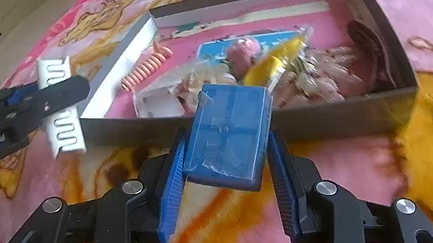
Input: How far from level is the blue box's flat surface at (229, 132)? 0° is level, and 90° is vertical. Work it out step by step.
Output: Normal (right, down, forward): [-0.11, -0.36, -0.93]
Up: [-0.31, -0.63, -0.71]
Result: 23 degrees.
